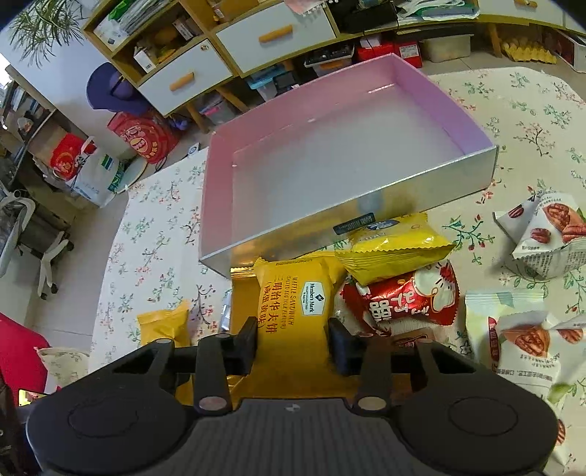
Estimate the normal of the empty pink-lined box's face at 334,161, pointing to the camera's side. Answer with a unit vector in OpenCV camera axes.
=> x=-0.42, y=-0.45, z=-0.78
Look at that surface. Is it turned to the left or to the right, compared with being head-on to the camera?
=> Left
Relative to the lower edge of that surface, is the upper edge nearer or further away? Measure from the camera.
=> Further away
